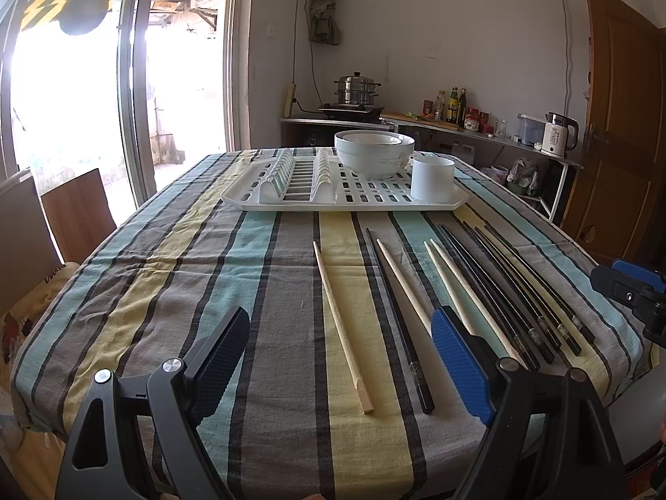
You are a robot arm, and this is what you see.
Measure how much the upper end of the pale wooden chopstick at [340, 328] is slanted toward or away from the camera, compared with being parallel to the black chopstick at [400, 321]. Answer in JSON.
{"direction": "toward", "degrees": 2}
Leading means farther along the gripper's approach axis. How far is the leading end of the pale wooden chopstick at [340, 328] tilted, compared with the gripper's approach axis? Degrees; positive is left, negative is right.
14
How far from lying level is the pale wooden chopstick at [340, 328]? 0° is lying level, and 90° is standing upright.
1 degree
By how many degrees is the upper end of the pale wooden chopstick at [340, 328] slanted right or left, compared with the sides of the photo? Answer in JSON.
{"direction": "left", "degrees": 18}
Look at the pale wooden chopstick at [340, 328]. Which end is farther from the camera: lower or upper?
The upper end
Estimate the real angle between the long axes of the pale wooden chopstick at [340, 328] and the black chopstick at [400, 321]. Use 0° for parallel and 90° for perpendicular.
8 degrees
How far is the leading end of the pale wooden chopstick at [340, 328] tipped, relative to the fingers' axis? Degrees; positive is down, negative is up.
-16
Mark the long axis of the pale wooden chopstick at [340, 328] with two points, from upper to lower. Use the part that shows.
[313, 241] and [369, 412]
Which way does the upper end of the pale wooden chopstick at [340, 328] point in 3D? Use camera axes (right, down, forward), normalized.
[-0.22, -0.55, 0.81]
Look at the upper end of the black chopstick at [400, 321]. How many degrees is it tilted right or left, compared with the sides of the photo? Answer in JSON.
{"direction": "left", "degrees": 19}
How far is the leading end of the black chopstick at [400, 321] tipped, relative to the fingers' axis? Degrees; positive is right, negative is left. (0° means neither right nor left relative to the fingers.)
-5
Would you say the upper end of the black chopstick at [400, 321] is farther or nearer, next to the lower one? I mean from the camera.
Farther
